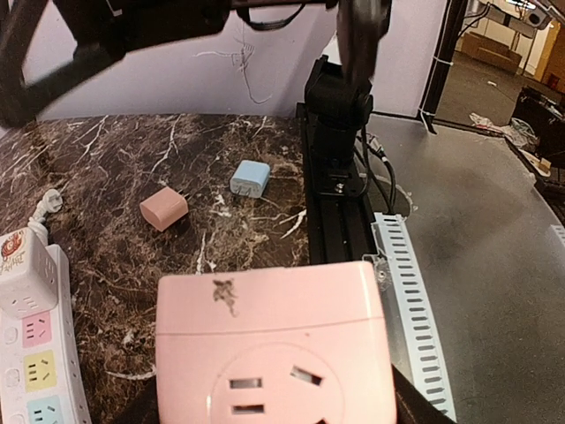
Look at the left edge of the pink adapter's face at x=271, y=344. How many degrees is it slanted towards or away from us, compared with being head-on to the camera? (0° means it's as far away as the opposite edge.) 0 degrees
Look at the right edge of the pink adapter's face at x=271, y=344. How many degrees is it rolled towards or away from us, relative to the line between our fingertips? 2 degrees away
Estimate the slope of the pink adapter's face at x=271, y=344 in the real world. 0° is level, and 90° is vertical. 17 degrees
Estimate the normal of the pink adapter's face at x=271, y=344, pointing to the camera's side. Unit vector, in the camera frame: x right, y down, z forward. x=0.03, y=-0.48, z=-0.87
